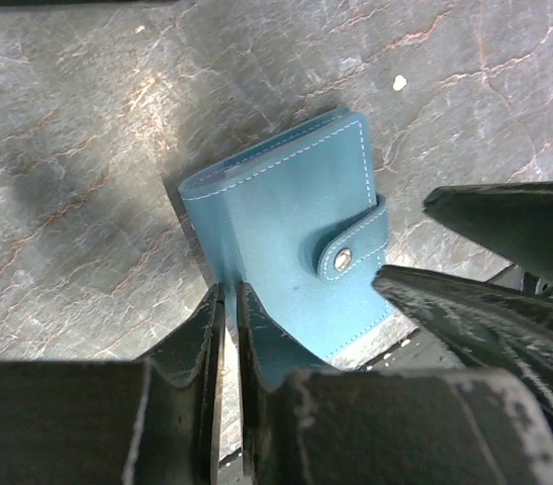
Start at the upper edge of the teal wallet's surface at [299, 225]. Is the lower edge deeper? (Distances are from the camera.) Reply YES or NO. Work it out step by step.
Normal (right, down, forward): (0.50, 0.35, -0.79)
Result: YES

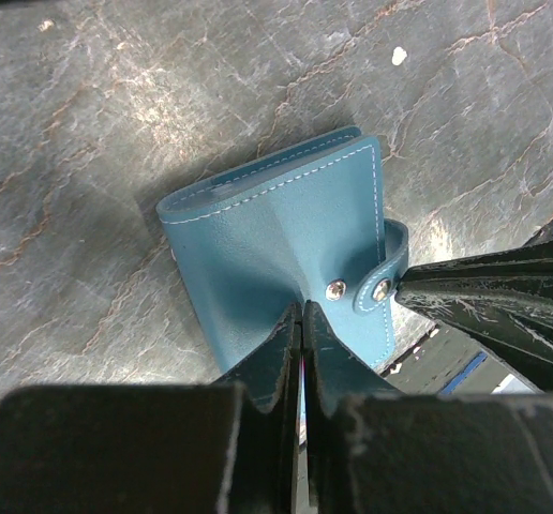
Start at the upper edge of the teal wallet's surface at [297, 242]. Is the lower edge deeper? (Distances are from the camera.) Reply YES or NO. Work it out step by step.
Normal (right, down, forward): (0.47, 0.39, -0.79)
Result: YES

